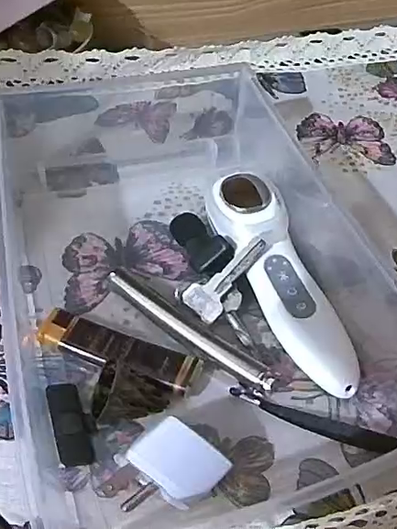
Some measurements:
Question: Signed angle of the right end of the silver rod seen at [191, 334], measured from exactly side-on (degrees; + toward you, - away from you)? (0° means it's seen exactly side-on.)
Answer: 18

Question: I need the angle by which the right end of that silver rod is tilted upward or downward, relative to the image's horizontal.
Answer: downward by 35 degrees

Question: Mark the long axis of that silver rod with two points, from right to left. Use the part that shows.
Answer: [275, 388] and [111, 274]

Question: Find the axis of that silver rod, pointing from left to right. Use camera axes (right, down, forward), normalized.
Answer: [0.76, 0.54, -0.37]

